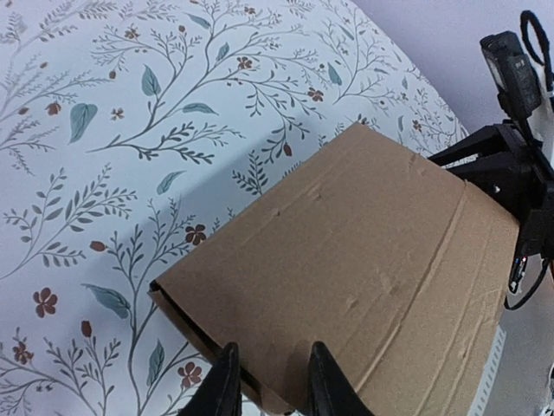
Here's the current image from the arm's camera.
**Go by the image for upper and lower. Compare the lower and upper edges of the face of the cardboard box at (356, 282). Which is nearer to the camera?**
The lower edge.

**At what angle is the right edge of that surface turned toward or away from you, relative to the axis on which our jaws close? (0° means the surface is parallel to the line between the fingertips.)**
3° away from me.

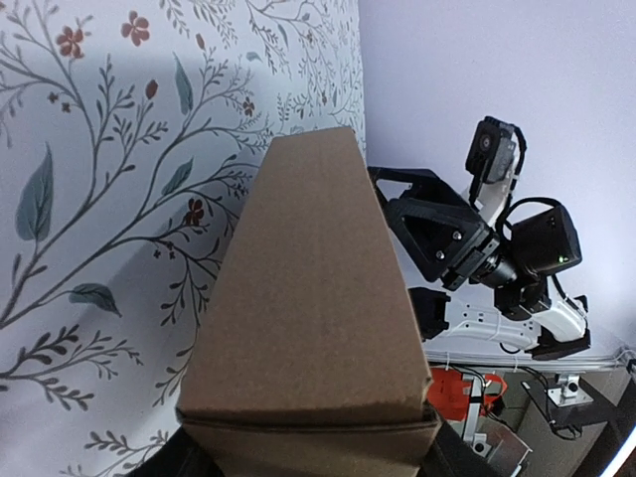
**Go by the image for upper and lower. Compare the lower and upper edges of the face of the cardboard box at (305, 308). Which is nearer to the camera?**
The lower edge.

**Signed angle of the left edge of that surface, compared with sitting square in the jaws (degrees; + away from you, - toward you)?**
6

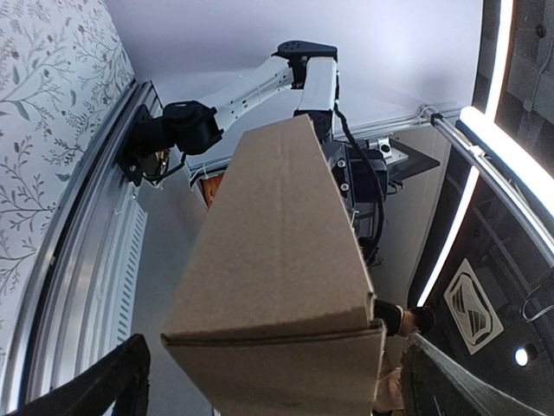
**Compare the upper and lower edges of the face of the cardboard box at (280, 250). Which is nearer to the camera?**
The lower edge.

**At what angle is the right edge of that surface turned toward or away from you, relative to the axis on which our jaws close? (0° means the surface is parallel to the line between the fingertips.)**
14° toward me.

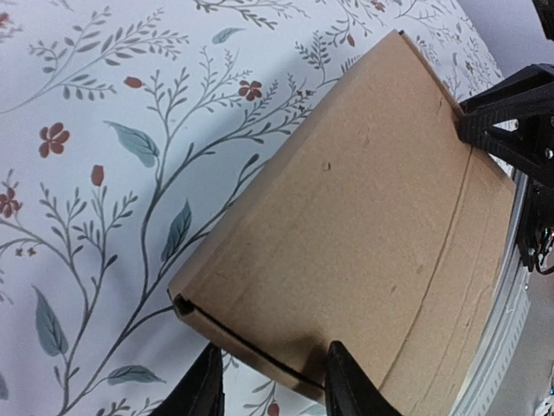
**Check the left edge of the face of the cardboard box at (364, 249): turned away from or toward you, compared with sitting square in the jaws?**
Toward me.

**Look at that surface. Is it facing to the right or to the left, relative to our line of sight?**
To the right.

